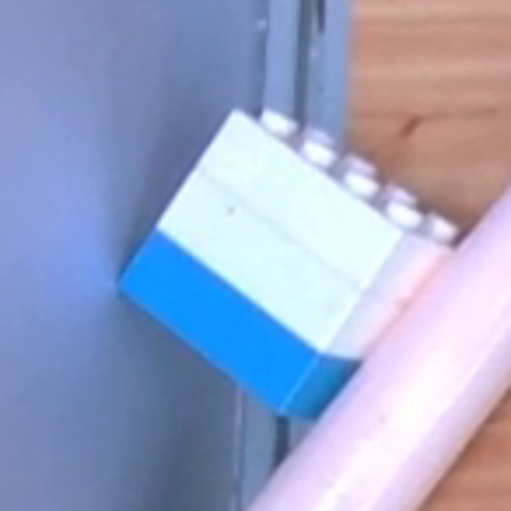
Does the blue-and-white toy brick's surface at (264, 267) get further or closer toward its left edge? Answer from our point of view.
Further
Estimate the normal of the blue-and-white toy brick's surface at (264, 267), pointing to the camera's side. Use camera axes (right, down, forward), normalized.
[-0.59, -0.21, -0.78]
